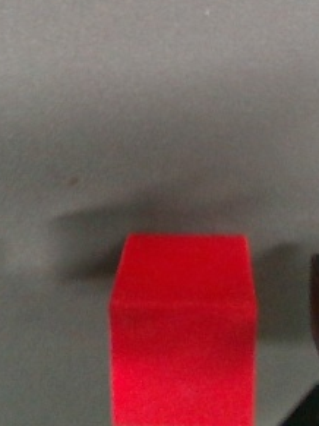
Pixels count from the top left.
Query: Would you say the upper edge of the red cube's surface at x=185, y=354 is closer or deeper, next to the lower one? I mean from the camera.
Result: closer
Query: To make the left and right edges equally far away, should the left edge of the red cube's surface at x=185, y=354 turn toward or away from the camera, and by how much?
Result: 0 degrees
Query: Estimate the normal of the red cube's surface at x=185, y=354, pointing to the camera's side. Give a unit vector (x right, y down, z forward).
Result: (-0.04, 0.40, -0.92)
